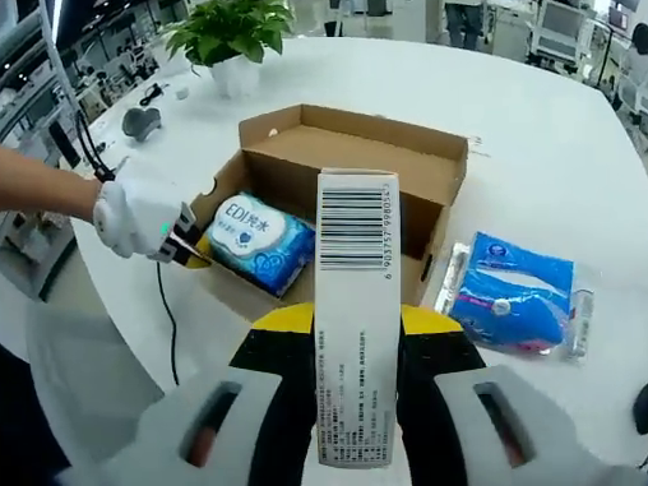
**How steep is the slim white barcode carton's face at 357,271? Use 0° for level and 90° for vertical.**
29 degrees.

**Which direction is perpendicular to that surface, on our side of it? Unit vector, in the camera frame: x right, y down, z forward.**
(-0.08, -0.07, -0.99)

